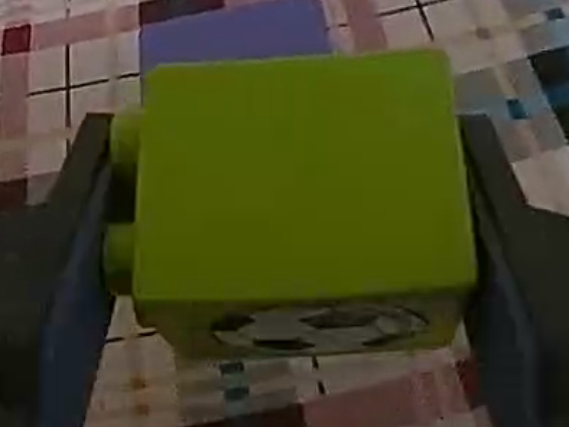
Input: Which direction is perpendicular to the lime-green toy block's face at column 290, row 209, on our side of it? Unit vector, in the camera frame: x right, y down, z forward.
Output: [-0.03, -0.36, -0.93]
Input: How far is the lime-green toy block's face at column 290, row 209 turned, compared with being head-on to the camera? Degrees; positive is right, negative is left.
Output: -1
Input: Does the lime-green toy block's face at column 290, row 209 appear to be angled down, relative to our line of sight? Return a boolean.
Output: false
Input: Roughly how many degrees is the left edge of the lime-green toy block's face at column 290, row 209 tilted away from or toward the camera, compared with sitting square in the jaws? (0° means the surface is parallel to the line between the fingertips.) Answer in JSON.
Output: {"direction": "away", "degrees": 2}
